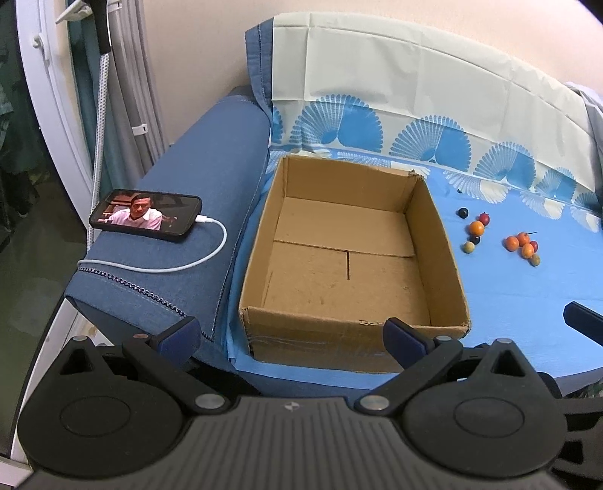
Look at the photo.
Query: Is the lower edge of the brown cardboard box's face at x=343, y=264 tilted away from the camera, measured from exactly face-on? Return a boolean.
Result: False
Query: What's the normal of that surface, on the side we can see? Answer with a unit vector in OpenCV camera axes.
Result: [0.06, -0.67, -0.74]
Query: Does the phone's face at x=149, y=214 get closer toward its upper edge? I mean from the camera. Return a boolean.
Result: False
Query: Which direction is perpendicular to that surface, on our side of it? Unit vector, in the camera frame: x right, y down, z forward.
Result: [0.14, -0.67, -0.73]
